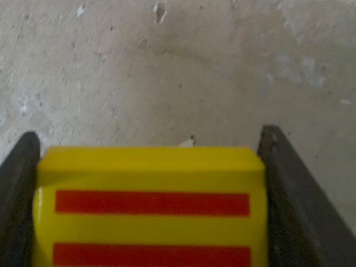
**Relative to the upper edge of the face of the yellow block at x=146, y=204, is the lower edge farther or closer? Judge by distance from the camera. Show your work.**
Normal (right, down, forward): (0.04, 0.16, -0.99)
Result: farther

